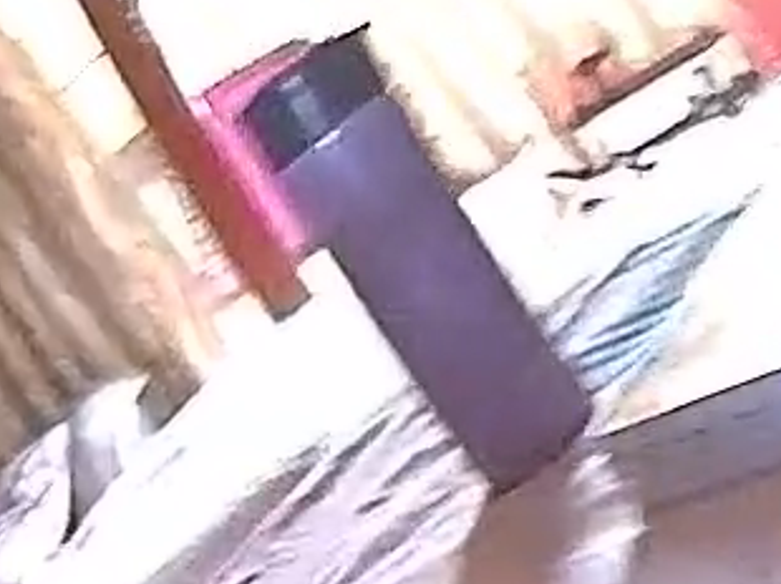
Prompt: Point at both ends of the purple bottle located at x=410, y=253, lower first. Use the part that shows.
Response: x=558, y=462 and x=274, y=38

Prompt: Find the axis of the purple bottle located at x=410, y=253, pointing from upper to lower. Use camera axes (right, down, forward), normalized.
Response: [0.60, 0.79, 0.08]

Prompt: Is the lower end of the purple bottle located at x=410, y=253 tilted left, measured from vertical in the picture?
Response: no

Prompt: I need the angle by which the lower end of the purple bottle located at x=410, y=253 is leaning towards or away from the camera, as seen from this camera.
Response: away by 4°

